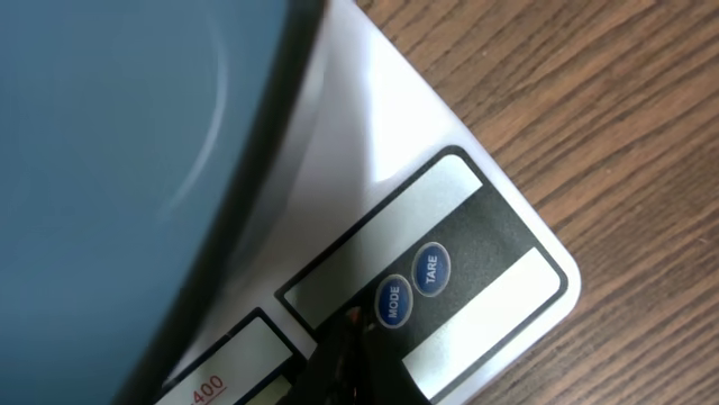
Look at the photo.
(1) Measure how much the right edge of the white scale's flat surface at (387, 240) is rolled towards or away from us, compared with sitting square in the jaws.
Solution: 0 deg
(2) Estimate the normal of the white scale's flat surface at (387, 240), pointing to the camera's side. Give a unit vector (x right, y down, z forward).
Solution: x=0.00, y=0.03, z=-1.00
